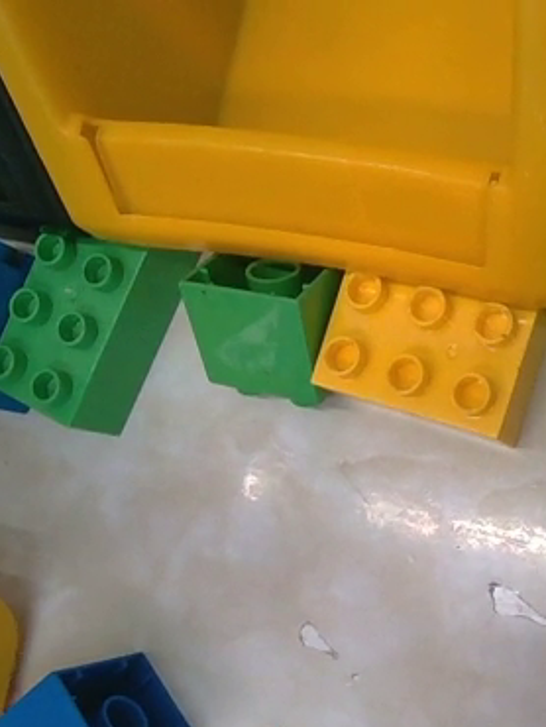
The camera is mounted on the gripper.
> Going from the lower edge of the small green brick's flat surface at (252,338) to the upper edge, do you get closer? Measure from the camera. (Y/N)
Y
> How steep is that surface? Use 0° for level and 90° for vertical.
42 deg.
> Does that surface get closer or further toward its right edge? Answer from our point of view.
Closer.
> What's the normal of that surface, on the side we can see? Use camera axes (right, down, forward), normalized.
x=-0.51, y=0.52, z=-0.69
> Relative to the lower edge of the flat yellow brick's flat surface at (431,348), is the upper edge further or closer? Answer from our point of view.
Further.
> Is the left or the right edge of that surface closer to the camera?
The right edge.
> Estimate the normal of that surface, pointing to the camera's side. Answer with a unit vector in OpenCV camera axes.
x=-0.48, y=-0.19, z=-0.86
